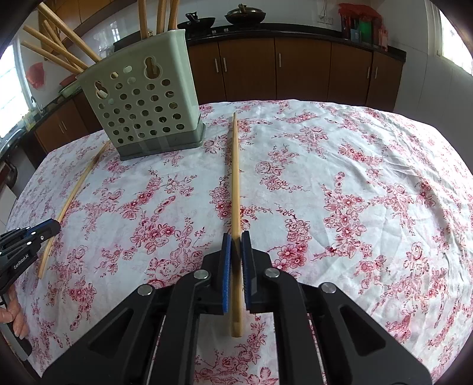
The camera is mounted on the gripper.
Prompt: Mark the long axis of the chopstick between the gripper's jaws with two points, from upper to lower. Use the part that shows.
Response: column 235, row 112 and column 236, row 337

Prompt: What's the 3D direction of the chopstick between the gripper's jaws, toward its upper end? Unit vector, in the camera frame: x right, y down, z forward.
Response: [-0.01, -0.77, 0.63]

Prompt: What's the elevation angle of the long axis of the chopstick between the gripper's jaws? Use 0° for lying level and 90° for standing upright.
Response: 1°

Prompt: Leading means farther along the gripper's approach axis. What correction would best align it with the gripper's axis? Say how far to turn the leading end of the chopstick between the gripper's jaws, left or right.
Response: Turn it right by 1°

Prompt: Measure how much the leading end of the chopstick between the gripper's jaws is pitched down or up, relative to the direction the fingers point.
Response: Up by 36°

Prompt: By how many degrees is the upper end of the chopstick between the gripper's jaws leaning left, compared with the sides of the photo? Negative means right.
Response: 0

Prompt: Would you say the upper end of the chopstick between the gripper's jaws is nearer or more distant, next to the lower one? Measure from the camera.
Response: More distant

